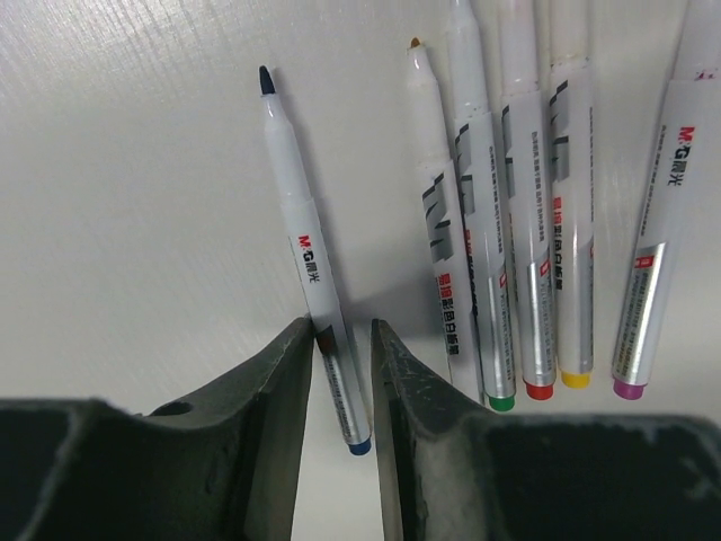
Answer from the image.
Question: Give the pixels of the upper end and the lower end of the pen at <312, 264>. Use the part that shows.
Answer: <261, 66> and <362, 454>

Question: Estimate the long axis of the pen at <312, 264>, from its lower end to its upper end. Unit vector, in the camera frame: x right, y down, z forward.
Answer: [-0.19, -0.90, -0.39]

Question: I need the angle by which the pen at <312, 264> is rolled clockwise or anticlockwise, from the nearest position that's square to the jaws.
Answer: 12° anticlockwise

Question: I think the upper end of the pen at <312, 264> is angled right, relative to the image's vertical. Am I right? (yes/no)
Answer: No

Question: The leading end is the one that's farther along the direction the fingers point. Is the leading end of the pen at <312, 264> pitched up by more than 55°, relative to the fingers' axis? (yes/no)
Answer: Yes

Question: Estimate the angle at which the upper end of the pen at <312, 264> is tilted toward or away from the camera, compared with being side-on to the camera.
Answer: 25° toward the camera

